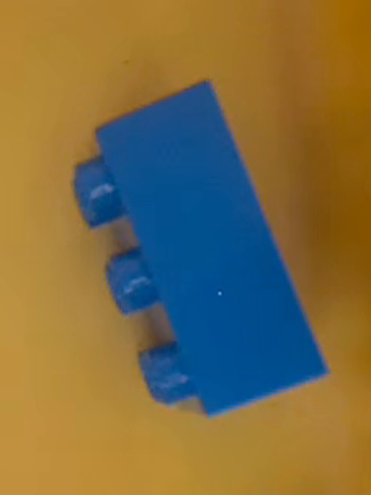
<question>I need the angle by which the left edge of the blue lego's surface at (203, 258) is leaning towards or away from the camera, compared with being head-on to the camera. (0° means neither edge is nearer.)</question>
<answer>5 degrees towards the camera</answer>
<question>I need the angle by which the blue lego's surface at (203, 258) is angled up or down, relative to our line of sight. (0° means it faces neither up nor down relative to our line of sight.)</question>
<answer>5 degrees up</answer>
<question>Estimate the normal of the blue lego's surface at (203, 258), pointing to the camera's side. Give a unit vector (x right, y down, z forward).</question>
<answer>[0.07, -0.09, -0.99]</answer>
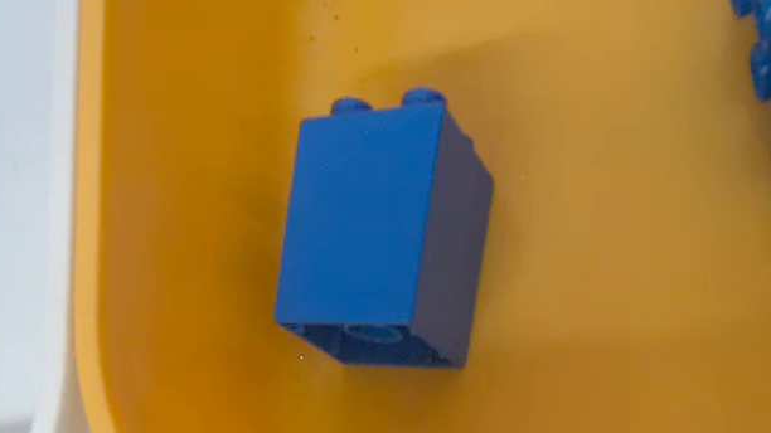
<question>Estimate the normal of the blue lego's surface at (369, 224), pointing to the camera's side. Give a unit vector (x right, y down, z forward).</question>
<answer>[-0.38, -0.37, -0.84]</answer>
